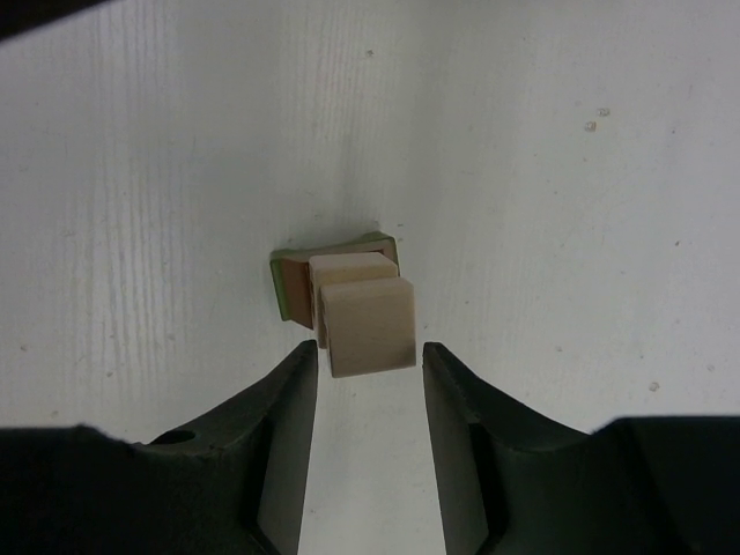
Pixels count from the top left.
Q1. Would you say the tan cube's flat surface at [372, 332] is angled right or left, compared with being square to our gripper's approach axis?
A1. right

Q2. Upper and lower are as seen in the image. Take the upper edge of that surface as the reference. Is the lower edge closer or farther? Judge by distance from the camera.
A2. farther

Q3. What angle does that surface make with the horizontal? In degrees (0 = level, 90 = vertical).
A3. 3°

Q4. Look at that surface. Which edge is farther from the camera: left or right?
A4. the right edge

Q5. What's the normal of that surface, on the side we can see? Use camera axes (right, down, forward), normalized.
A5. x=0.21, y=0.14, z=-0.97

